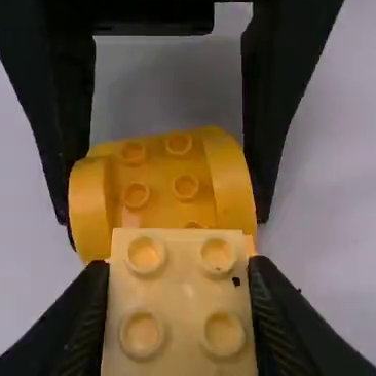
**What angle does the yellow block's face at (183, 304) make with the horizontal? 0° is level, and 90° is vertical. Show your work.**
Normal (right, down, forward): x=0.05, y=-0.43, z=-0.90
Up: x=-0.07, y=-0.44, z=-0.89
Result: 7°

